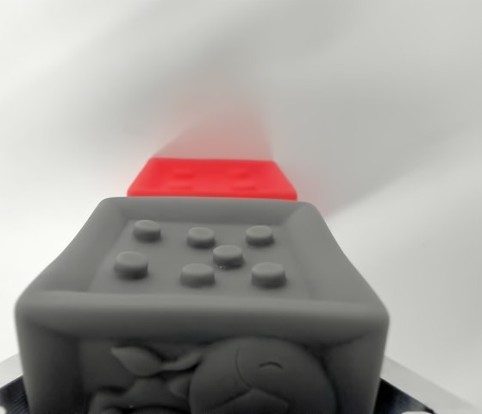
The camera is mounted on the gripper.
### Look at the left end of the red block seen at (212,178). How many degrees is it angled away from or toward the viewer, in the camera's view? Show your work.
Ends: left (128,175); right (297,180)
Axis, right to left (right, down, forward): x=-1.00, y=-0.03, z=-0.08
Result: Toward the viewer by 1 deg

